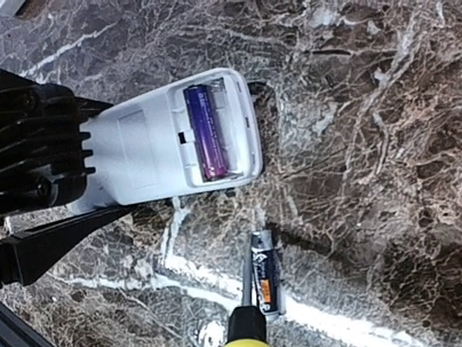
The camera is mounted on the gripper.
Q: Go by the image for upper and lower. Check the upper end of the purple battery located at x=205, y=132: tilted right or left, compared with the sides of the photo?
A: left
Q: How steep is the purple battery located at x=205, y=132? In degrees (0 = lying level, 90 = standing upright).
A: 12°
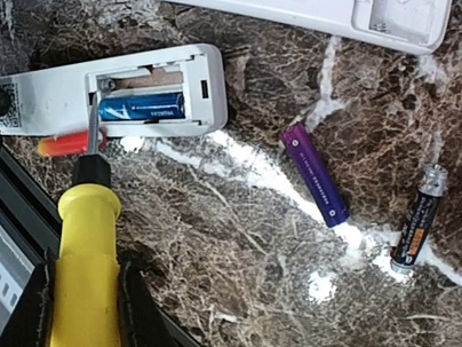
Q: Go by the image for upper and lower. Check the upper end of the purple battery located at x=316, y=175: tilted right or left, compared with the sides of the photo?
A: left
